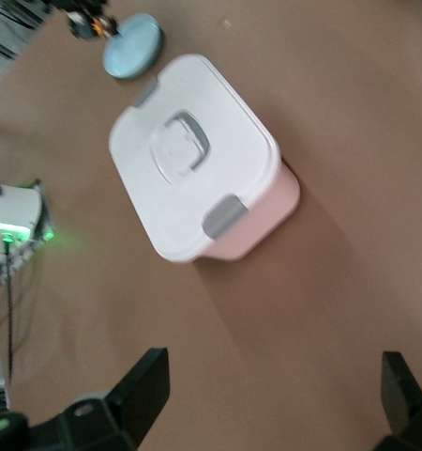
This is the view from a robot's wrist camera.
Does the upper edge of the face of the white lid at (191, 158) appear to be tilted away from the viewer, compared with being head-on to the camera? yes
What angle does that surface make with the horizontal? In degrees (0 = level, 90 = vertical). 2 degrees
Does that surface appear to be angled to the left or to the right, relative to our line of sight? left
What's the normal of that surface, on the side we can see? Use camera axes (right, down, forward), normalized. x=-0.59, y=-0.25, z=-0.77
